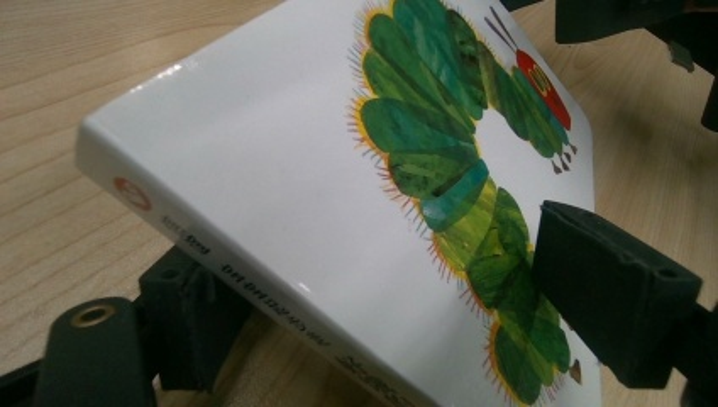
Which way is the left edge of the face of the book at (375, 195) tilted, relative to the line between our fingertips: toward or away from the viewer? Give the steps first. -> Normal (right, down, forward): (0.56, -0.37, -0.74)
Line between the fingertips: (1.00, 0.01, 0.00)
Result: toward
